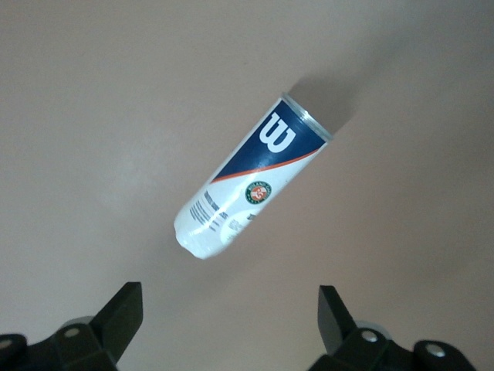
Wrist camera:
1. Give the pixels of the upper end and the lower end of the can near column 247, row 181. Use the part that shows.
column 310, row 114 and column 184, row 248
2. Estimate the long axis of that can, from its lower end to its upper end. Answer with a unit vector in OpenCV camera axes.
[0.65, -0.69, -0.32]
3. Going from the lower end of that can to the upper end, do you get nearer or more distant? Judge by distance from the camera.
Nearer.
